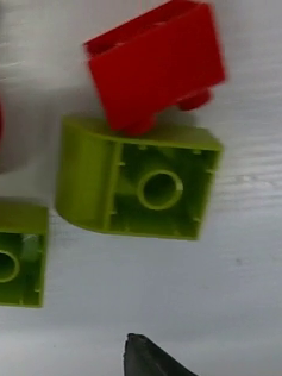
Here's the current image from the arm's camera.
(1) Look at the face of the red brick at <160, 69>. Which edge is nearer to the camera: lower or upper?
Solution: the upper edge
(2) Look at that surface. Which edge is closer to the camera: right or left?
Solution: the left edge
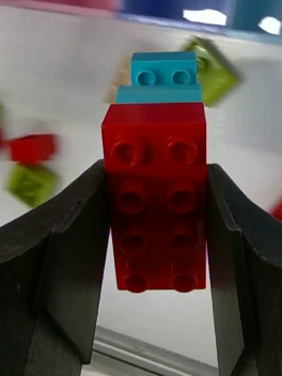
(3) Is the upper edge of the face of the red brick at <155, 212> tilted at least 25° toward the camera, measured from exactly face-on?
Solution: yes
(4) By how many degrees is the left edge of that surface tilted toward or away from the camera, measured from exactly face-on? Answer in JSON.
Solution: {"direction": "away", "degrees": 5}
